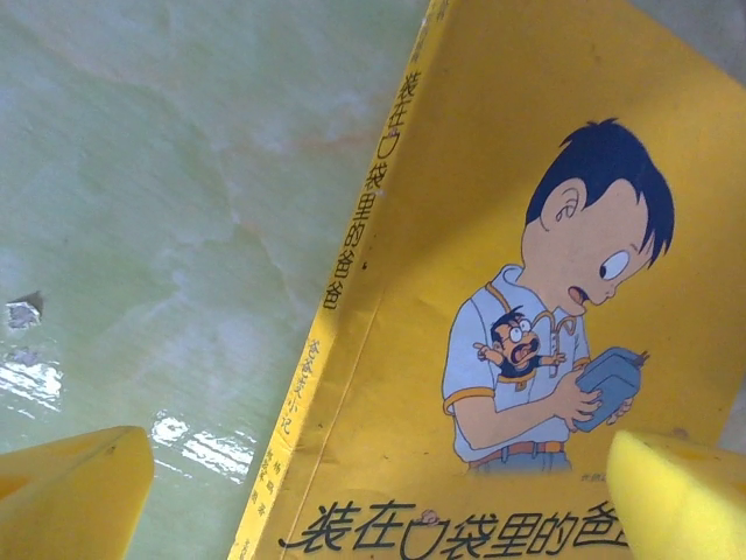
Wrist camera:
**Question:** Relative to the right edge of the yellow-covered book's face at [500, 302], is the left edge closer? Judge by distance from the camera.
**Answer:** Yes

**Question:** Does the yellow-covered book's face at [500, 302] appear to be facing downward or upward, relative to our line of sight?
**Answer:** Downward

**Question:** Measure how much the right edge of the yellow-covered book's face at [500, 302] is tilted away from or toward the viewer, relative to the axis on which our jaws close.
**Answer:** Away from the viewer by 19 deg

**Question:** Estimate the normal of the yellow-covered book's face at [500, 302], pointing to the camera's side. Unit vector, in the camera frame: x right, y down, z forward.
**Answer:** [0.30, 0.20, -0.93]

